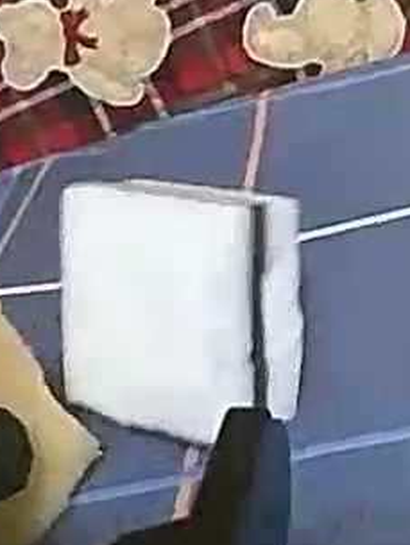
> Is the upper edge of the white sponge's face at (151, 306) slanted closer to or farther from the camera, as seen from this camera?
closer
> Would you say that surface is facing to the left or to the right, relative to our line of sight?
left
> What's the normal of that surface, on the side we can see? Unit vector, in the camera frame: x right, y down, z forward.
[-0.59, 0.11, -0.80]
